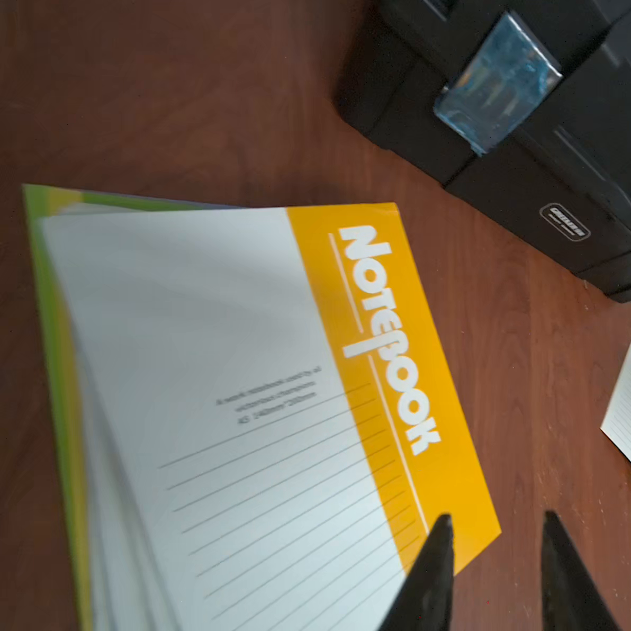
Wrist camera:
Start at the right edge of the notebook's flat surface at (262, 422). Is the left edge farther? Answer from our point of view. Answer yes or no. No
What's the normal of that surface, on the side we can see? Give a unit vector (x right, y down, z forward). (0.26, -0.26, -0.93)
